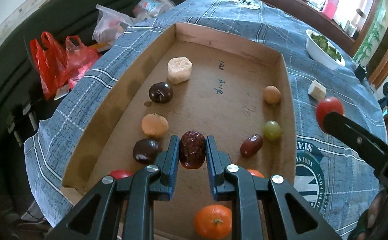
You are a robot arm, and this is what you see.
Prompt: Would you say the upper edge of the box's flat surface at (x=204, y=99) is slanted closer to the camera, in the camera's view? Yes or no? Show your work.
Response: Normal (right, down, forward): [0.08, -0.46, -0.88]
Result: no

